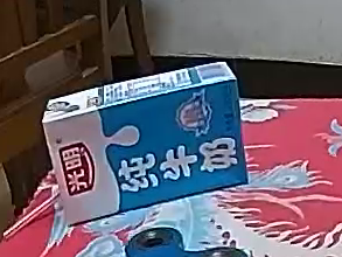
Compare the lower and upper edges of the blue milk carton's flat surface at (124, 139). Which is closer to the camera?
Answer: Upper.
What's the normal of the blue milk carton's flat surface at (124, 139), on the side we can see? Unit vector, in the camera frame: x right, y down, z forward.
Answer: x=0.09, y=0.33, z=-0.94
